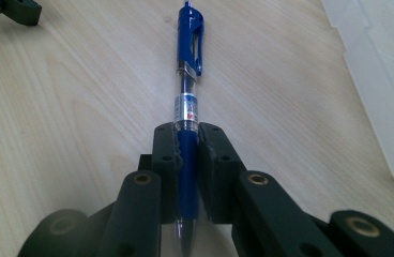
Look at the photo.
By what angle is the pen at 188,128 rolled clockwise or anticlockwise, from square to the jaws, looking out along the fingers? 3 degrees clockwise
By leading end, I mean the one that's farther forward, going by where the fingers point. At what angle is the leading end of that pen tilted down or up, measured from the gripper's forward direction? 49 degrees up
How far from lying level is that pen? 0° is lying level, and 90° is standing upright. 2 degrees
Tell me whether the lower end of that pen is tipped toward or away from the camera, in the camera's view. toward the camera
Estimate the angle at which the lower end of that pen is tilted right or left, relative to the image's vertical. 0 degrees
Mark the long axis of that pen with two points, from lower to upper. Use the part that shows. 187,256 and 189,1
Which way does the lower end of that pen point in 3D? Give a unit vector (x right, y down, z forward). x=0.01, y=0.92, z=-0.40
